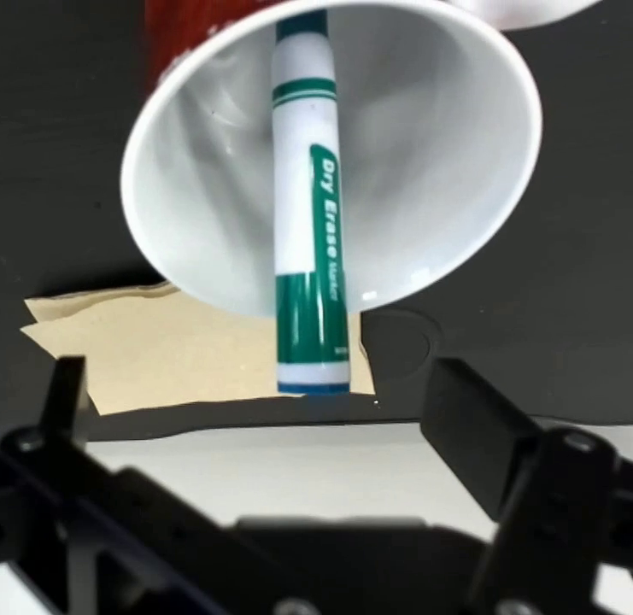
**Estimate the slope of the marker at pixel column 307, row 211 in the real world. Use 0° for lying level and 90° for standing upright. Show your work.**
Ends: lower column 313, row 394; upper column 301, row 13
Axis, upper to lower (right, down, forward): [0.03, 1.00, -0.01]
Up: [0.12, 0.74, -0.66]
Result: 49 deg.

